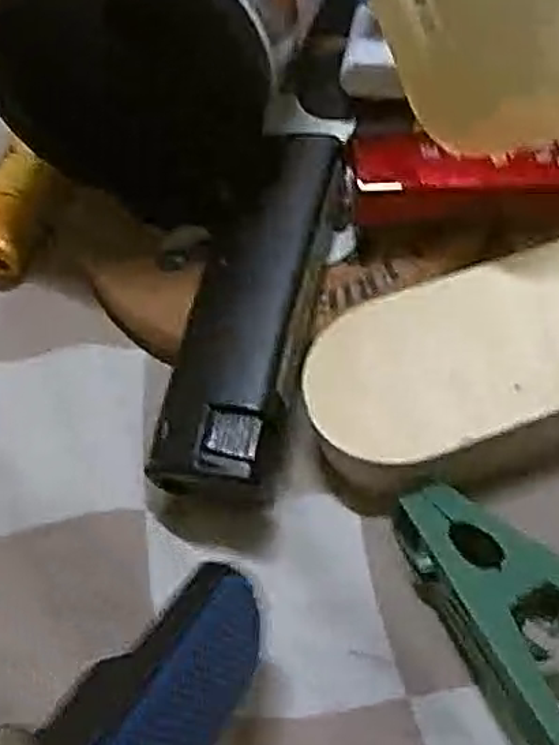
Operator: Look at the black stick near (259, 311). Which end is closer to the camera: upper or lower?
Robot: Lower
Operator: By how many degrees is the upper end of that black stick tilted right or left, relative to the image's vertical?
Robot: Right by 21°
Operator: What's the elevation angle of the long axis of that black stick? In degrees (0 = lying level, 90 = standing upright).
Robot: 4°
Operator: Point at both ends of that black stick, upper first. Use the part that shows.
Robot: (337, 126) and (192, 500)
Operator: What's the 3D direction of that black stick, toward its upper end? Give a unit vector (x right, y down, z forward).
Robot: [0.30, -0.85, 0.43]
